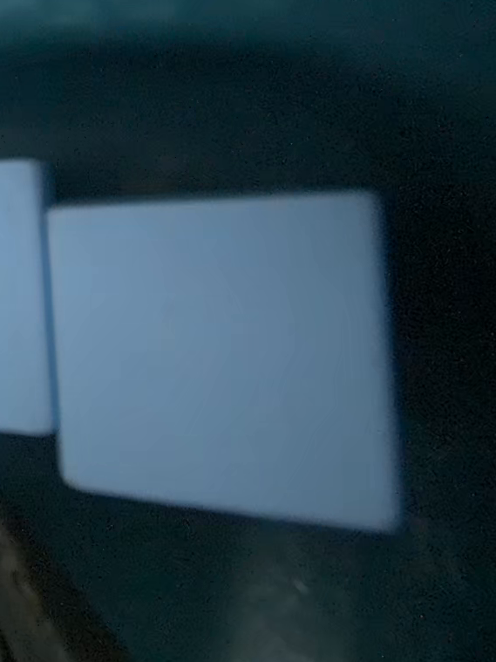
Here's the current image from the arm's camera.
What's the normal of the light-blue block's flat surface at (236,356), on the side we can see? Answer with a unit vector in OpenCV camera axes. x=0.15, y=0.17, z=-0.97
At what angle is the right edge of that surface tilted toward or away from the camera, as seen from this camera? 8° away from the camera.
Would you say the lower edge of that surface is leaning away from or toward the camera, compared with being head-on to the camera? Away from the camera.
